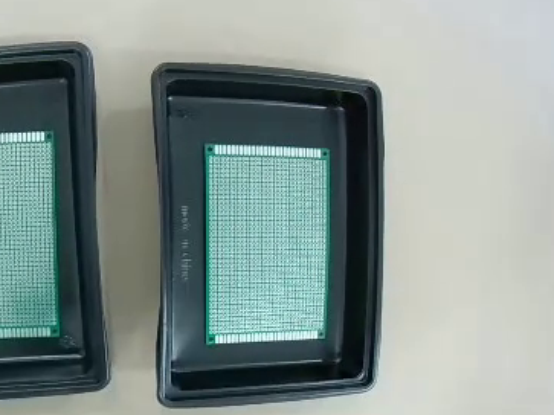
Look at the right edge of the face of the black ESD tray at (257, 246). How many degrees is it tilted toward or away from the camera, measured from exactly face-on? 19° away
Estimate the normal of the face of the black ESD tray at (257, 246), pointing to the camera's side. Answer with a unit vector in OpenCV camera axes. [0.35, 0.00, -0.94]
